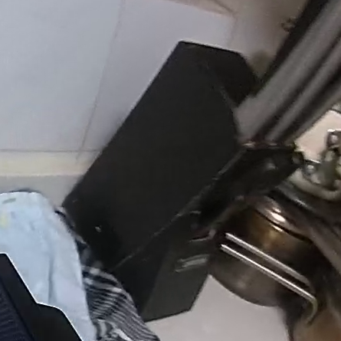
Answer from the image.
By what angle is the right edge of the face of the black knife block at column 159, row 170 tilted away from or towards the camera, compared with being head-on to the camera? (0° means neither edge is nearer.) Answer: Towards by 47°
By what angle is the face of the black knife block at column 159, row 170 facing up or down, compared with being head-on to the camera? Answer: Down by 2°
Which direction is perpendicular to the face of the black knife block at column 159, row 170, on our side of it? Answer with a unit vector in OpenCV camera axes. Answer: [-0.71, 0.03, -0.70]
